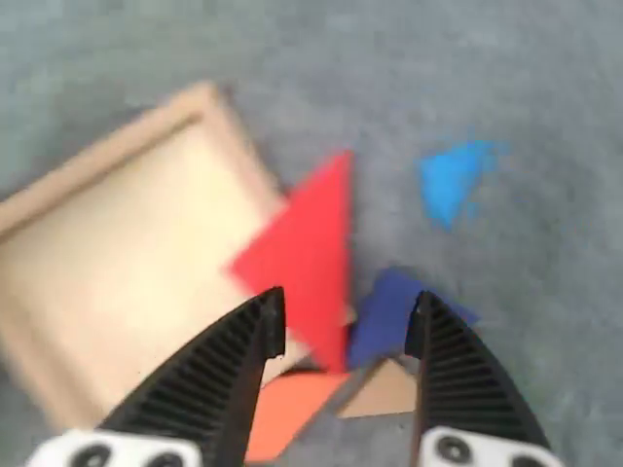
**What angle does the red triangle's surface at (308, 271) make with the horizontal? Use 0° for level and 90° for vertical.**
2°

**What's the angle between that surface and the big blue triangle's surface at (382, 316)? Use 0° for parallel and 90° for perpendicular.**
3°

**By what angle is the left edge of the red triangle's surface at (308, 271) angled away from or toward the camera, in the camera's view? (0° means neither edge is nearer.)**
toward by 7°

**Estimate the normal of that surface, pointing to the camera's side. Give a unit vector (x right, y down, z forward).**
(0.12, -0.01, -0.99)

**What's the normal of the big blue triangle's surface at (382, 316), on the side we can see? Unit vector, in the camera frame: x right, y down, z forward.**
(0.08, -0.02, -1.00)

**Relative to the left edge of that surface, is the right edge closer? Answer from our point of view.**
no

